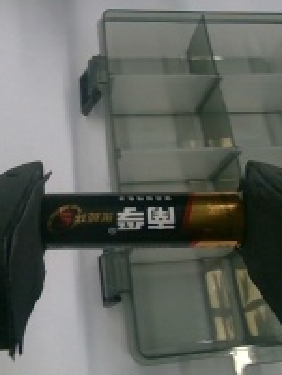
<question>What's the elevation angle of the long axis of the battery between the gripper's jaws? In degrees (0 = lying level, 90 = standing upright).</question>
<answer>3°</answer>
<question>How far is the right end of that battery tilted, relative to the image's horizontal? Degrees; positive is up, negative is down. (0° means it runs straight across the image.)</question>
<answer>0</answer>
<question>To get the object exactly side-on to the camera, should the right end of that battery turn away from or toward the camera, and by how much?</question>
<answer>turn it 7° toward the camera</answer>
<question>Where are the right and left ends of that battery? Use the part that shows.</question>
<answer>(242, 222) and (41, 222)</answer>
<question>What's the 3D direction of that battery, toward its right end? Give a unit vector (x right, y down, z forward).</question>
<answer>x=0.99, y=0.00, z=0.12</answer>
